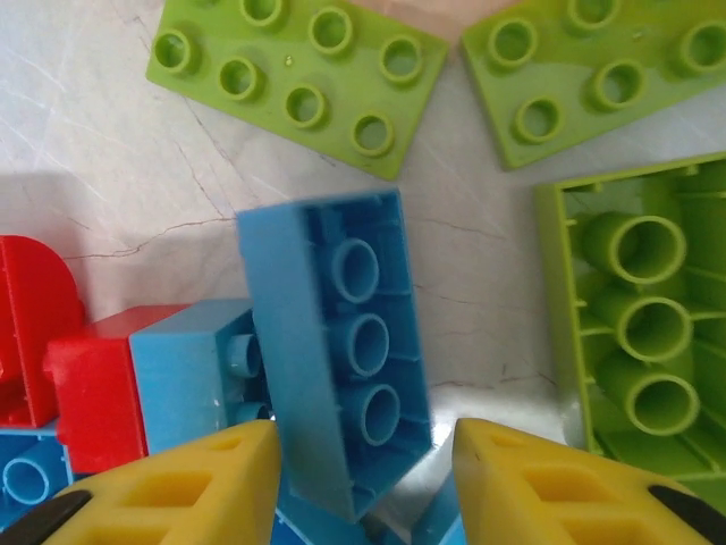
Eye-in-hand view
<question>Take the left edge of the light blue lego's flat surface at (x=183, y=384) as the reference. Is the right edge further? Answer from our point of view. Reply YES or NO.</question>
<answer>NO</answer>
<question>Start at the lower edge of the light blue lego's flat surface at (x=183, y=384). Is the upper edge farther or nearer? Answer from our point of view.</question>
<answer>Nearer.</answer>
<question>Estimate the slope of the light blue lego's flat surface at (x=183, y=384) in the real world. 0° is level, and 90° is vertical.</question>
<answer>3°.</answer>
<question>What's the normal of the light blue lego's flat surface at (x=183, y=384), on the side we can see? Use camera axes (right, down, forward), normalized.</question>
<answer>x=-0.16, y=0.13, z=-0.98</answer>
